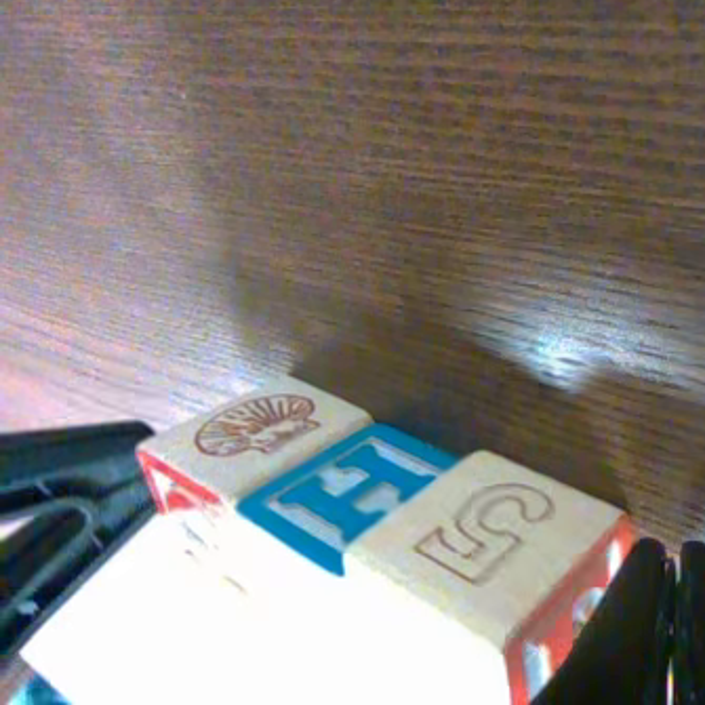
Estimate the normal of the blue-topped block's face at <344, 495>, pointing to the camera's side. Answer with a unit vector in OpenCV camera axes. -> x=-0.17, y=-0.90, z=-0.41
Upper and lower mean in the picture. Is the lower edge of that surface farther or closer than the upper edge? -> closer
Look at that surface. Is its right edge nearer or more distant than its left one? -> nearer
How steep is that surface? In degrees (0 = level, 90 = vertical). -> 89°
